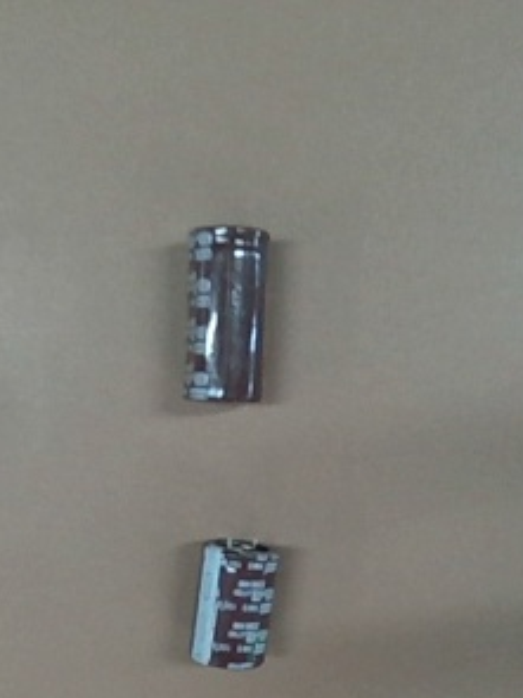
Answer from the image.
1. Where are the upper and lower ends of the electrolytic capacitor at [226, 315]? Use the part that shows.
[226, 225] and [225, 401]
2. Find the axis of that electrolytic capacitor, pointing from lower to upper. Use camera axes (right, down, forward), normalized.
[0.00, -1.00, 0.03]
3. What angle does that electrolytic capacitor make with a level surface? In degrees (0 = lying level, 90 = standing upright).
0°
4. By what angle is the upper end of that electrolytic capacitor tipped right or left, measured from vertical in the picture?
0°
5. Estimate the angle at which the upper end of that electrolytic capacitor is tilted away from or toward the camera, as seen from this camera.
4° away
